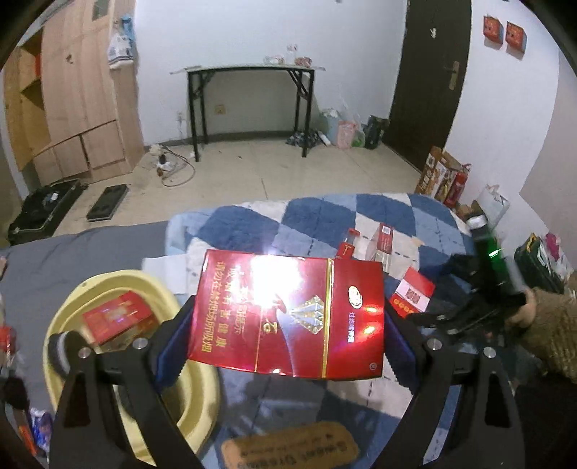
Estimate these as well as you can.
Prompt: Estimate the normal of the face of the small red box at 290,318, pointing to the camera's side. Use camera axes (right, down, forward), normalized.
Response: (0.01, -0.50, -0.87)

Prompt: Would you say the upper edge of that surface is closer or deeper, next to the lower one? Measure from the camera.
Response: deeper

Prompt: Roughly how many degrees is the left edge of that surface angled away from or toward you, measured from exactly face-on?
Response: 2 degrees toward

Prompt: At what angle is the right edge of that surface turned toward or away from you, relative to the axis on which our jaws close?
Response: 1 degree toward

